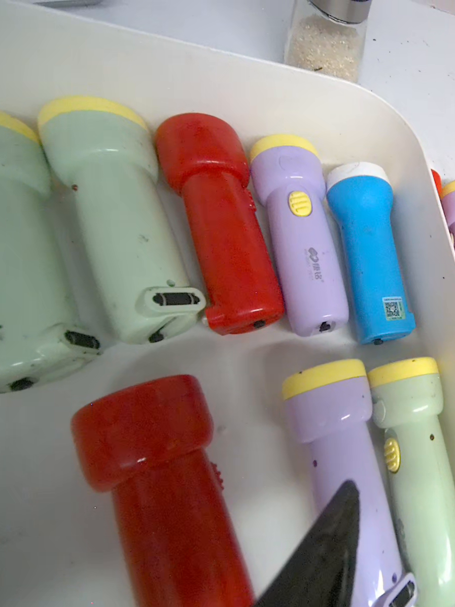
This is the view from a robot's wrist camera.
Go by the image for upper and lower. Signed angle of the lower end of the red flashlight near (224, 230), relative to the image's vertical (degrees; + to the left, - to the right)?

-15

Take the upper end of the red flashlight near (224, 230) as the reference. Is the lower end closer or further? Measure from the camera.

closer

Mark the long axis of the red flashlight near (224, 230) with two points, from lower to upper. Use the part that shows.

(251, 330) and (193, 113)

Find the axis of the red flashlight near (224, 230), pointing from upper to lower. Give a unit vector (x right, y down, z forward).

[0.22, 0.92, -0.32]

